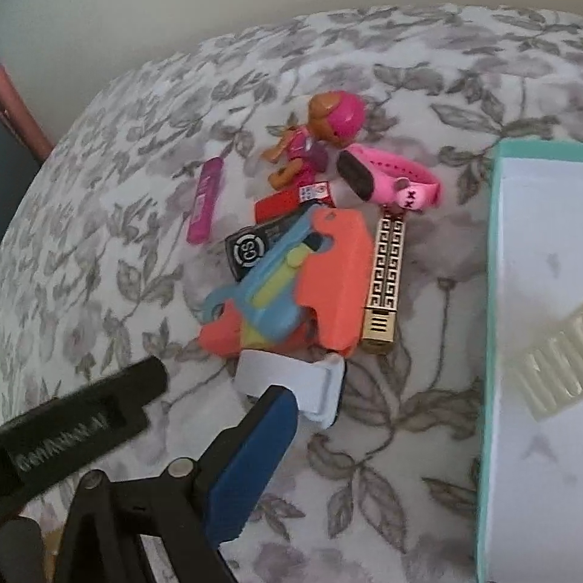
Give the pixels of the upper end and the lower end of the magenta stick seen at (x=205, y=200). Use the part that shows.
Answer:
(x=216, y=155) and (x=196, y=245)
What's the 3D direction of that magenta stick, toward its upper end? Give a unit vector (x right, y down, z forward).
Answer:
[-0.02, -0.88, 0.47]
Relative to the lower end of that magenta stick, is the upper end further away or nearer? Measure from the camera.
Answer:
Further away
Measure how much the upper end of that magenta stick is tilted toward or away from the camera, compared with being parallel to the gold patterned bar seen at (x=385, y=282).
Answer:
Away by 10°
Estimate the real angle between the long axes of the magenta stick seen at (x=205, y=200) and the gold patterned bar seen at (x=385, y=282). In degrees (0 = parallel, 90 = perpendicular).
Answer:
15°
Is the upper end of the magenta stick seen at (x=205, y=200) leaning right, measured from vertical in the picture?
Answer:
Yes
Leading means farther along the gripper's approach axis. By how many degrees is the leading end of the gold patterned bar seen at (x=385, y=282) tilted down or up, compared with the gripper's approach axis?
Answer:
Up by 48°
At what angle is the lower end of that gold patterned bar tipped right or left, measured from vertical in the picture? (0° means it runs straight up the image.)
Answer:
Left by 7°
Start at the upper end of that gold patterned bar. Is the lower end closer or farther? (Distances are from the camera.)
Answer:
Closer
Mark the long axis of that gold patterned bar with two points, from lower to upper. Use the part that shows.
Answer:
(x=376, y=353) and (x=395, y=210)
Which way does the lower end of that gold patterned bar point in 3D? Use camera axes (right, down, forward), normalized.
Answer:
[-0.22, 0.90, -0.37]
